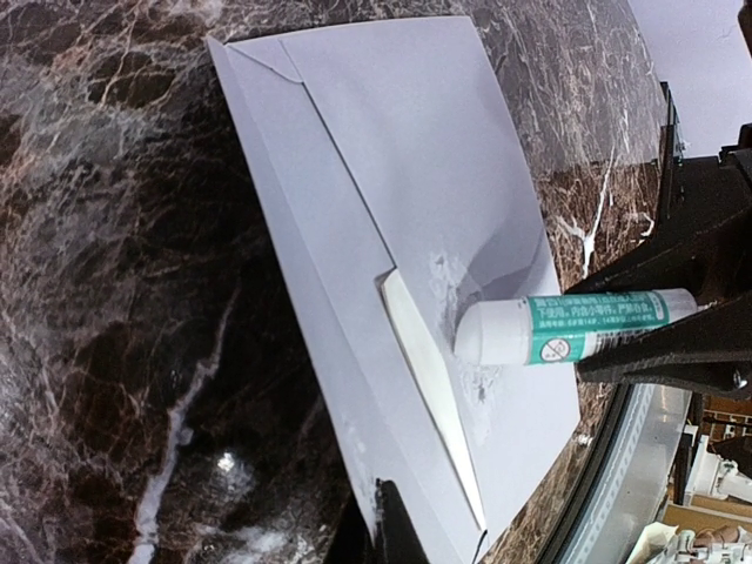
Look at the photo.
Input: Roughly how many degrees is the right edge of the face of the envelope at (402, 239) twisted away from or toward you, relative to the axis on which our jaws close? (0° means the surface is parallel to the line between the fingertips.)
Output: Away from me by 38 degrees
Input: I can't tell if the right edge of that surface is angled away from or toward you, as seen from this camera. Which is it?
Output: Away from me
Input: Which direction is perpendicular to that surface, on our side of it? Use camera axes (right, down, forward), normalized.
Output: [0.62, 0.01, -0.79]
